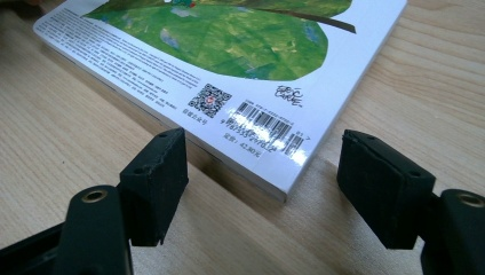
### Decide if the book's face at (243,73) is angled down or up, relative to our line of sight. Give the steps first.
Normal (right, down, forward): [-0.09, -0.46, -0.88]
Result: up

